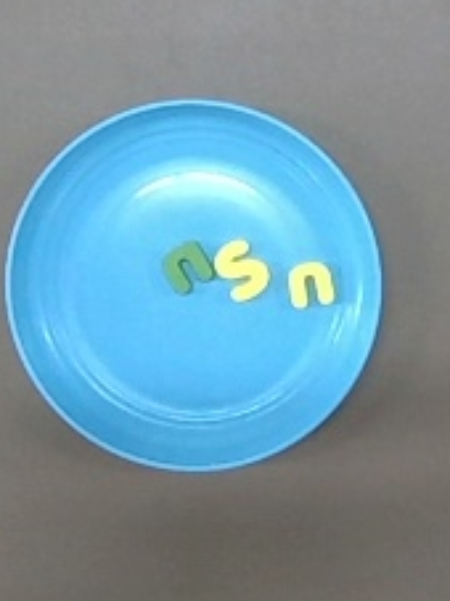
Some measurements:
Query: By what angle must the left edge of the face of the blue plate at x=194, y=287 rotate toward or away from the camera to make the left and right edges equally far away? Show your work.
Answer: Normal (right, down, forward): (-0.06, 0.13, -0.99)
Result: Turn it toward the camera by 5 degrees
